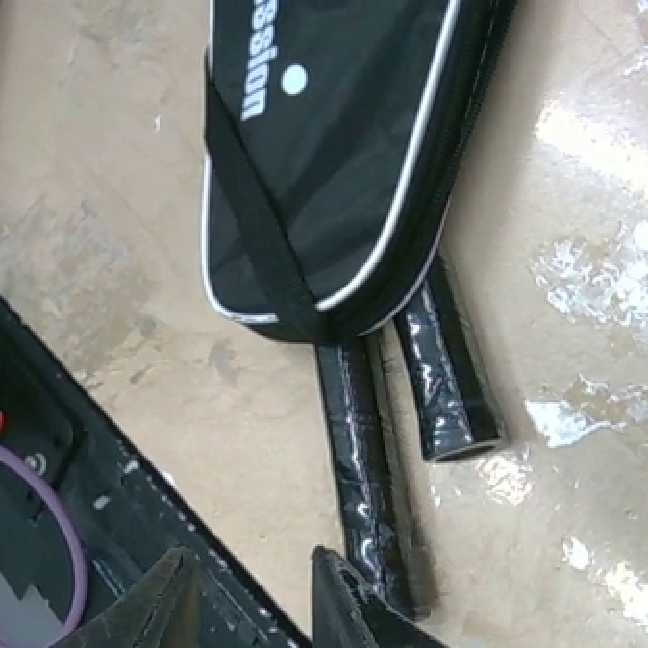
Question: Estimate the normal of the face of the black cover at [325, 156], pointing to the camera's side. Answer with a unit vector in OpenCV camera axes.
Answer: [-0.55, -0.22, -0.81]

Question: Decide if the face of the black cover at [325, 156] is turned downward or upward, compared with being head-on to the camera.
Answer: Up.

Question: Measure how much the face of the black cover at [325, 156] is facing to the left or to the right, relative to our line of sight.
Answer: Left by 37 deg.

